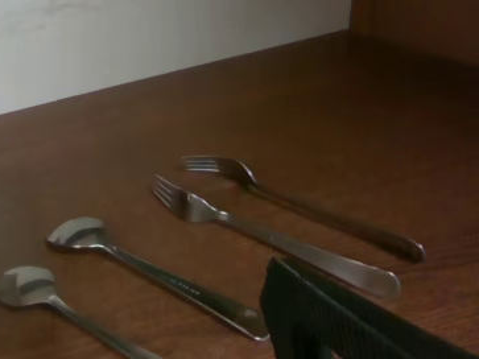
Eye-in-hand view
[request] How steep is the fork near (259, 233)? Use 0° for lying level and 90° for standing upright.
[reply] 1°.
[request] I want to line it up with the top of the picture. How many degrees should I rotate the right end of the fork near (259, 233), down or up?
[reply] Turn it 22° up.
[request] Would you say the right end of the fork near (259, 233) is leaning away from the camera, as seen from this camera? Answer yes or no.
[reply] No.
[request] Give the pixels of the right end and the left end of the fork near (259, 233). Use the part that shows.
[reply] (399, 290) and (151, 190)
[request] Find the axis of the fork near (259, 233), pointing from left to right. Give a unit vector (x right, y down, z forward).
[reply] (0.89, 0.29, -0.36)
